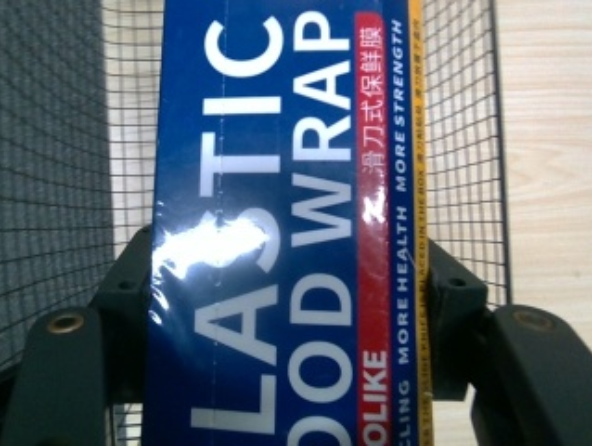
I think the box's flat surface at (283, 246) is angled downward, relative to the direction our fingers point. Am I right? Nope
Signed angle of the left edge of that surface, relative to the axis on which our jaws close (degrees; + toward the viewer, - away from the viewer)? -6
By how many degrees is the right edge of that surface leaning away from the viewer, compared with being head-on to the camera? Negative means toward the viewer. 0
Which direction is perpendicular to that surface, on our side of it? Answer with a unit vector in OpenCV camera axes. x=0.04, y=-0.11, z=-0.99
